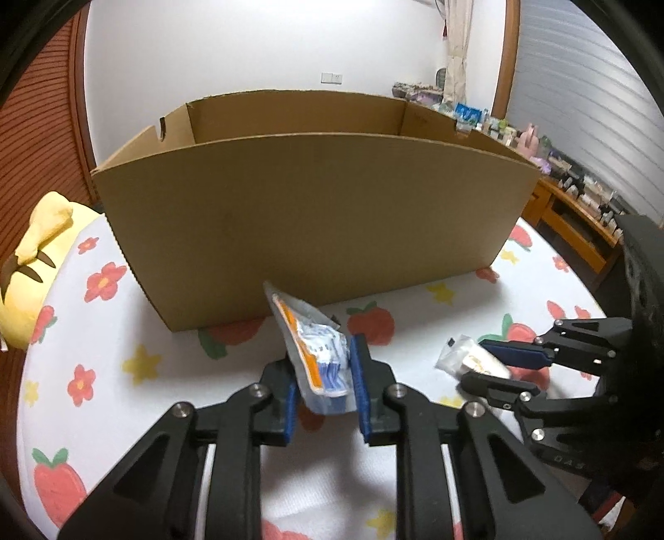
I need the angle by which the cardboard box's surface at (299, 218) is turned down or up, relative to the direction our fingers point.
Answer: 35° down
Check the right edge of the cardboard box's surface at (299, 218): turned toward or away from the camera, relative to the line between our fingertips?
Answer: Away from the camera
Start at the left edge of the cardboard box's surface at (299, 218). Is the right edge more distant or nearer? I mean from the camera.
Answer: More distant
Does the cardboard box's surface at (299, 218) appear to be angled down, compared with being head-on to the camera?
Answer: Yes
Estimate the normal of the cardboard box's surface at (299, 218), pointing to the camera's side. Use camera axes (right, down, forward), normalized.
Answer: (0.30, 0.72, -0.62)
